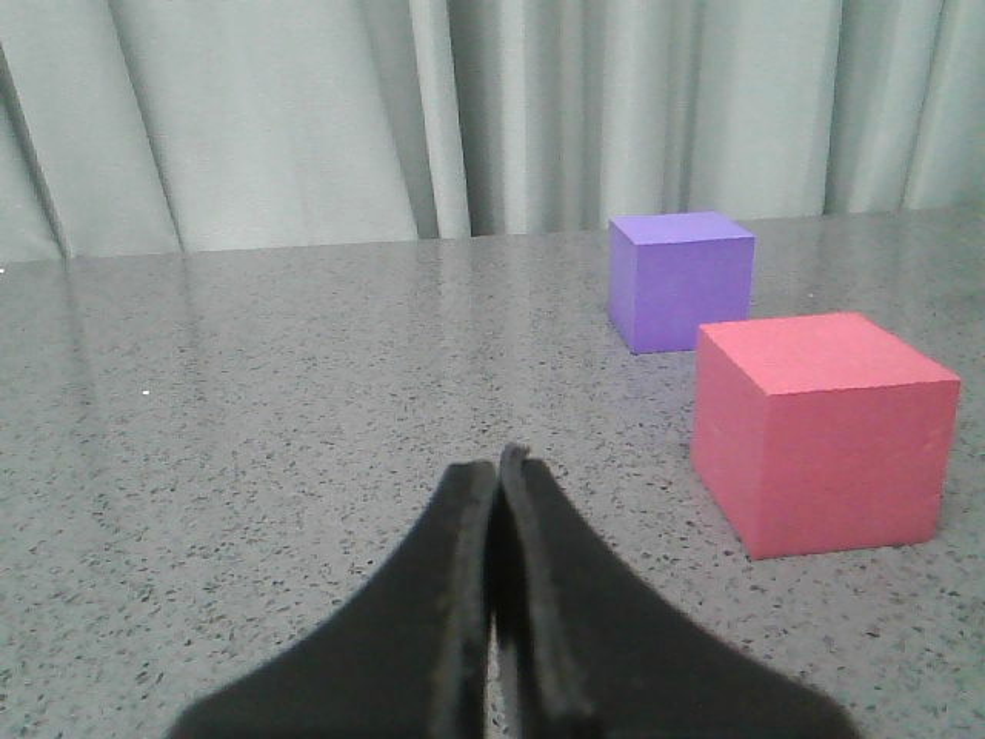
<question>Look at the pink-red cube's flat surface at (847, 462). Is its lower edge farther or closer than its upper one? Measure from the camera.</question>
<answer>Farther.</answer>
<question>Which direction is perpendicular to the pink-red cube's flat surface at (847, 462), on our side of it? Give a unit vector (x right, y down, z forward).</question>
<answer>x=0.07, y=0.41, z=-0.91</answer>
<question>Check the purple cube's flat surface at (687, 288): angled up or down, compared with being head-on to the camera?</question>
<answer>Down.</answer>
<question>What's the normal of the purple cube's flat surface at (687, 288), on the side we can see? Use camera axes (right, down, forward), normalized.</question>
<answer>x=0.06, y=0.42, z=-0.91</answer>
